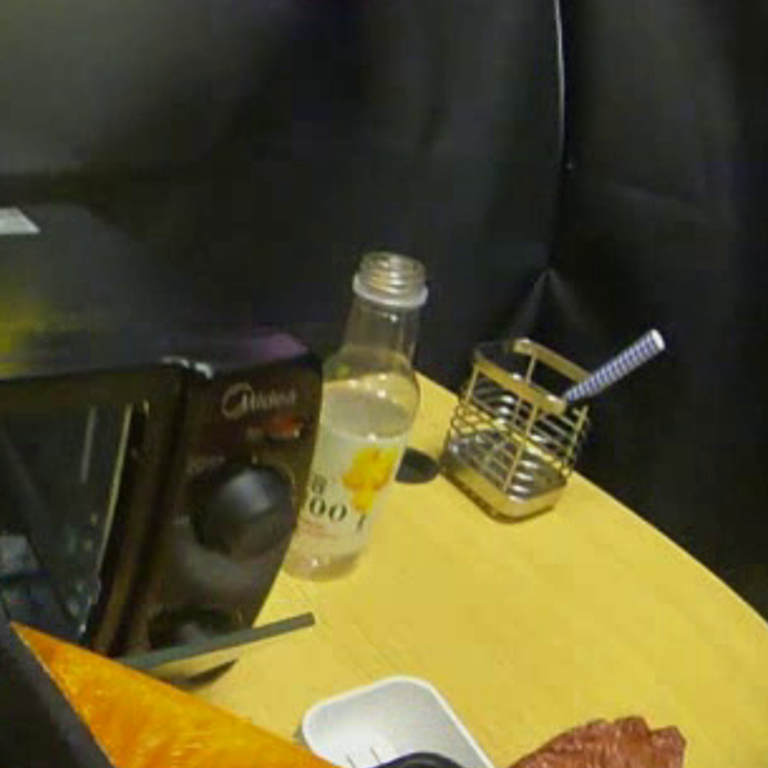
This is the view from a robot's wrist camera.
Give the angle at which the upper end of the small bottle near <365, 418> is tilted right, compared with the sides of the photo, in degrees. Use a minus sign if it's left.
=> 13
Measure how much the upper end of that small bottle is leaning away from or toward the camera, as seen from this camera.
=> toward by 15 degrees
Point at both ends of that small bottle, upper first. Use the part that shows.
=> <394, 254> and <316, 579>
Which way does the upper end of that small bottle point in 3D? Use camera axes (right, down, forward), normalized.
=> x=0.19, y=-0.96, z=-0.20
